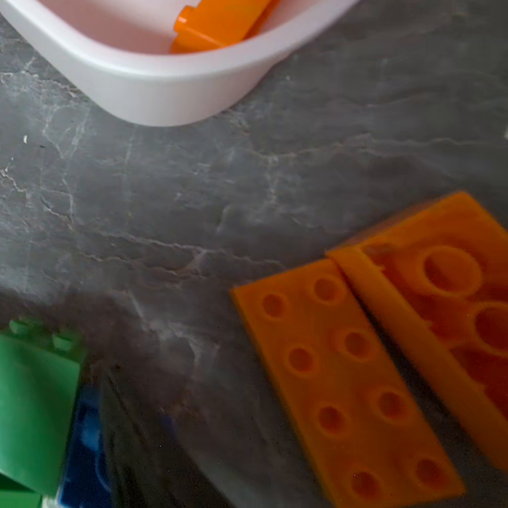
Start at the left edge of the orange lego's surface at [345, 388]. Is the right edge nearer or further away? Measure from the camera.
Further away.
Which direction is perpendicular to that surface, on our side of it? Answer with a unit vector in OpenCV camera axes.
[0.22, -0.10, -0.97]
